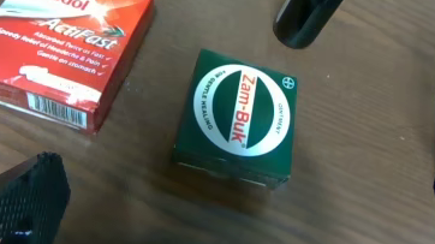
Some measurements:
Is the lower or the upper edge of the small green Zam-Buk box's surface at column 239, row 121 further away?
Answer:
the upper edge
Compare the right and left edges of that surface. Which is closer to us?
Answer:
the left edge
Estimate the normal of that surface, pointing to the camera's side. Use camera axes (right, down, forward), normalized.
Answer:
(0.22, -0.39, -0.89)
